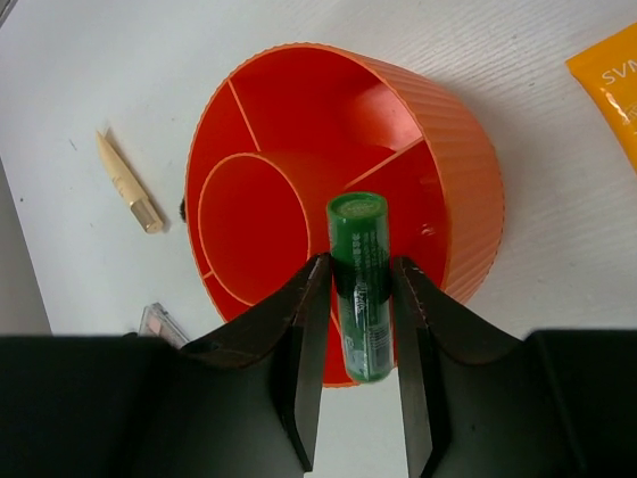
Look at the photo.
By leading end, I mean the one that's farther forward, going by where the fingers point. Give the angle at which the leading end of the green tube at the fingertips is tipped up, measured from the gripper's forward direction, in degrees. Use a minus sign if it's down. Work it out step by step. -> Ends: upper (x=355, y=192); lower (x=370, y=382)
Axis, lower to upper (right, down, forward): [-0.11, -0.89, -0.45]
Fingers: [0.06, -0.80, 0.59]
Result: 64
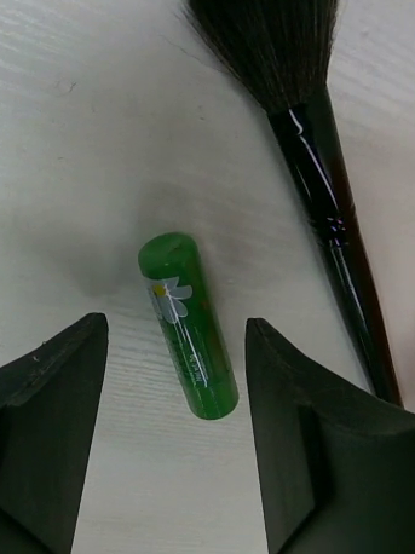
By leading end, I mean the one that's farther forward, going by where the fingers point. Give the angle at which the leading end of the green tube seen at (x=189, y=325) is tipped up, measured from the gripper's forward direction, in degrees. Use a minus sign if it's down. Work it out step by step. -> Ends: upper (x=164, y=234); lower (x=216, y=419)
Axis, lower to upper (right, down, forward): [-0.20, -0.83, -0.52]
Fingers: [-0.02, -0.78, 0.62]
Result: 71
